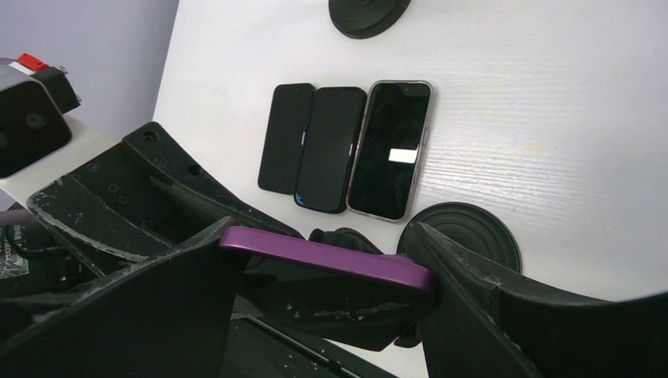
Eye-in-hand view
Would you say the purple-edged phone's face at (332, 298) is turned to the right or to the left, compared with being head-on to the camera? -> left
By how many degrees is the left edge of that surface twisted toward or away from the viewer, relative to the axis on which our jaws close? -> 11 deg away
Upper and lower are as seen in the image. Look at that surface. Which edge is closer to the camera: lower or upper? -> upper
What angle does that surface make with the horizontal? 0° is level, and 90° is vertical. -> 51 deg
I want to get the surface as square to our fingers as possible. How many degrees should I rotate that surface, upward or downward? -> turn it 8 deg down
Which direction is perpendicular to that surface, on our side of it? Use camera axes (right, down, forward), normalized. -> x=-0.19, y=0.66, z=-0.72
